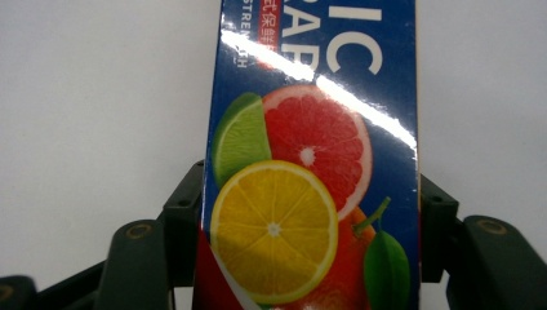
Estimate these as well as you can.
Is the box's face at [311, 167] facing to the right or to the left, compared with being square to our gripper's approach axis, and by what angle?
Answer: 3 degrees left.
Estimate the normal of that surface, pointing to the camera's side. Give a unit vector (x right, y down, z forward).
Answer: (-0.04, -0.12, -0.99)
